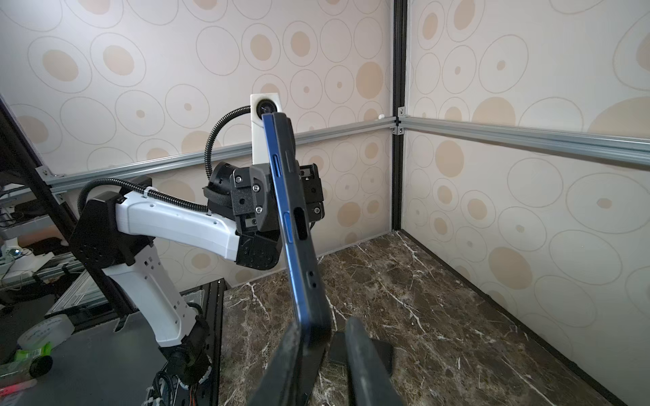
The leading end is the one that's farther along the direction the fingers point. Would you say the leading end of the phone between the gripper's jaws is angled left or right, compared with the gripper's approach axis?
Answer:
left
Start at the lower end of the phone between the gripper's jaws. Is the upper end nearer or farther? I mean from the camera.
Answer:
farther
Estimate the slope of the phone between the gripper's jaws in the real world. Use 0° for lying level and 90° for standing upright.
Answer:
33 deg
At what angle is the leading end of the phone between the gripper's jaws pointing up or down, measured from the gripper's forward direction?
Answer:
31 deg up
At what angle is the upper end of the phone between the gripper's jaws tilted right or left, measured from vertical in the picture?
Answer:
11 deg left
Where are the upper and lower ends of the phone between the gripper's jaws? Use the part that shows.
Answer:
272,112 and 319,345
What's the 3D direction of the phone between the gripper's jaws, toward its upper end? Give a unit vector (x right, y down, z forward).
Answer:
(-0.25, -0.82, 0.51)
